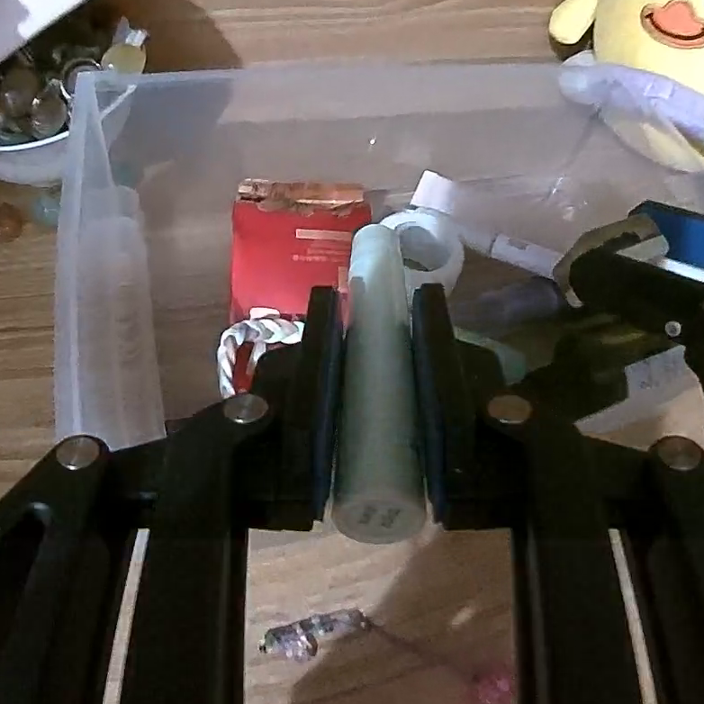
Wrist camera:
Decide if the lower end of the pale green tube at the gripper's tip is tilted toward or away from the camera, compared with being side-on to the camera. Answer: toward the camera
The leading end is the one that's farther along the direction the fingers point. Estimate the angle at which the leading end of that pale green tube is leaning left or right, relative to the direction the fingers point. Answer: 1° right
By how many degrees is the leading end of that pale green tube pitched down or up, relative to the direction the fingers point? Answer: 7° up
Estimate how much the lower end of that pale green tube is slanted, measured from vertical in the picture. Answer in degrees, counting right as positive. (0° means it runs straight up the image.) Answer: 0
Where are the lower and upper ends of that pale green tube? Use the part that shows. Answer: (377, 544) and (378, 223)
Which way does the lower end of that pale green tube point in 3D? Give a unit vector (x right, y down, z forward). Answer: x=-0.04, y=0.67, z=-0.74
